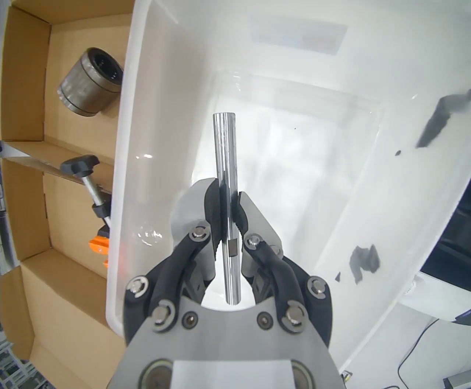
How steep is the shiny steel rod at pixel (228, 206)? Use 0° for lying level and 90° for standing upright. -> 0°
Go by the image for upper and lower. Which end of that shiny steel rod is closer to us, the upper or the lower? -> the upper end
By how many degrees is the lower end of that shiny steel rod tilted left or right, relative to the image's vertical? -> 3° right
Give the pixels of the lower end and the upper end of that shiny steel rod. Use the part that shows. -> (232, 304) and (223, 112)
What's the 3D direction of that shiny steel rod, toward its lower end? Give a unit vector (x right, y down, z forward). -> x=0.04, y=0.98, z=0.19
